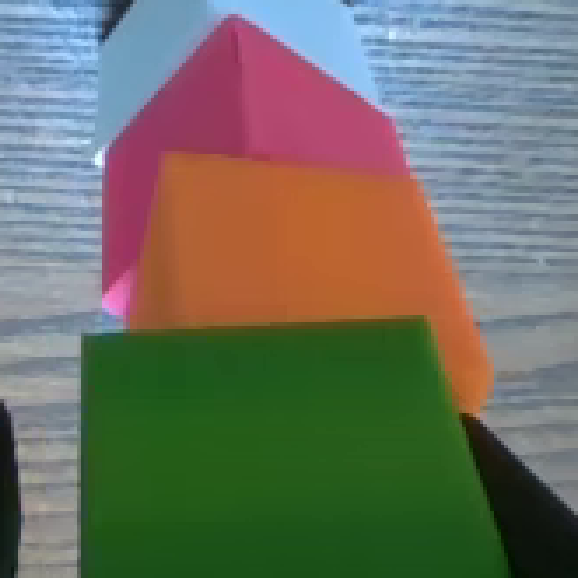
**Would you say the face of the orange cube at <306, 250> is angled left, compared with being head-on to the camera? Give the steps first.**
Normal (right, down, forward): x=0.30, y=-0.68, z=-0.66
Result: no

